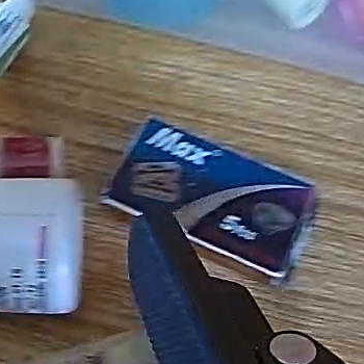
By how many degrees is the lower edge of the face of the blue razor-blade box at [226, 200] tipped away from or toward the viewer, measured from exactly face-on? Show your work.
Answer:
Normal (right, down, forward): [0.11, -0.50, -0.86]
Result: Toward by 29 degrees.
